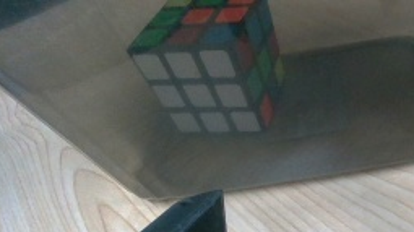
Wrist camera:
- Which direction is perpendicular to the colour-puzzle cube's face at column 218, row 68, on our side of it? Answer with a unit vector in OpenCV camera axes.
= [-0.12, 0.68, -0.72]
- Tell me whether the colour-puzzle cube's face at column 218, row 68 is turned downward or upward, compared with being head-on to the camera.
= downward
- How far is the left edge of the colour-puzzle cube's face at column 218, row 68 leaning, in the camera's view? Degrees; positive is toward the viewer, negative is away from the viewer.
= -8
